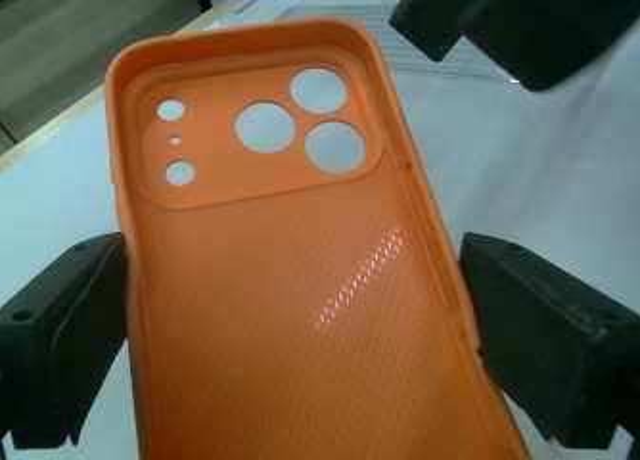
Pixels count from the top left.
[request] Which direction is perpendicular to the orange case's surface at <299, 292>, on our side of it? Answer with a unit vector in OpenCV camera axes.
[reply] [0.16, -0.34, -0.93]
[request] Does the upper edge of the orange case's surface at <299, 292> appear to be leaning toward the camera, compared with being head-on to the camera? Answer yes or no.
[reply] no
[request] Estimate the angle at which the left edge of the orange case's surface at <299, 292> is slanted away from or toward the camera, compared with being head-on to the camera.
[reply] 7° toward the camera
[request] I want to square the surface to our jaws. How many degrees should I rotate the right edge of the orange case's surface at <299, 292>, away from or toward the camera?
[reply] 0°
